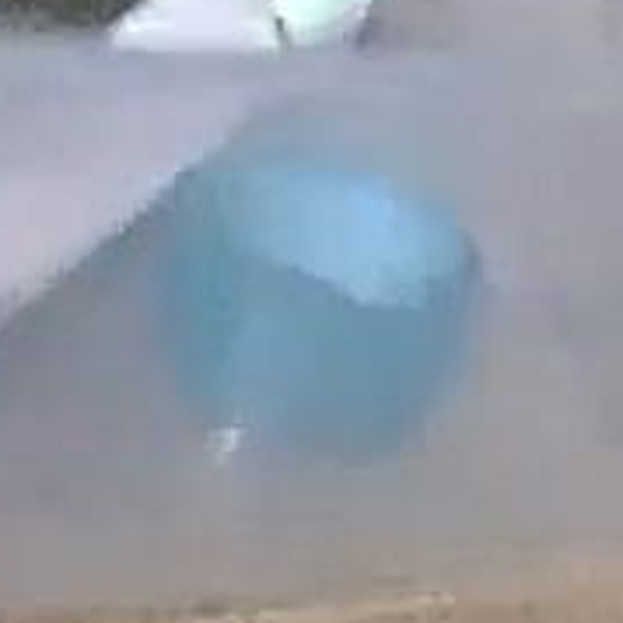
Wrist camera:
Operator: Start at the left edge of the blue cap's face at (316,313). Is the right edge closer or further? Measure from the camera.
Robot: Further.
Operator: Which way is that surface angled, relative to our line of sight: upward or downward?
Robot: Downward.
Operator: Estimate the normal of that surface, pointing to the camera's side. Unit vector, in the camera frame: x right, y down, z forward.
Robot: [0.35, 0.70, -0.62]
